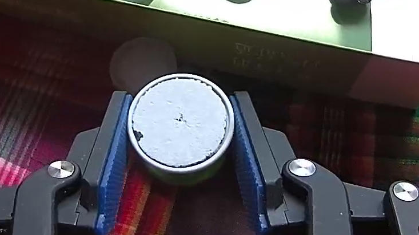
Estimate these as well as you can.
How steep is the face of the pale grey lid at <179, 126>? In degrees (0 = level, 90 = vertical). 2°
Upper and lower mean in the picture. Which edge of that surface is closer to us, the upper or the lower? lower
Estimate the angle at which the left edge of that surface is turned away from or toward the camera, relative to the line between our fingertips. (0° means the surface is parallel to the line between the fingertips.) away by 7°
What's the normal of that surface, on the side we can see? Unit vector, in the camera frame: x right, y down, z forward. x=-0.04, y=-0.35, z=-0.93
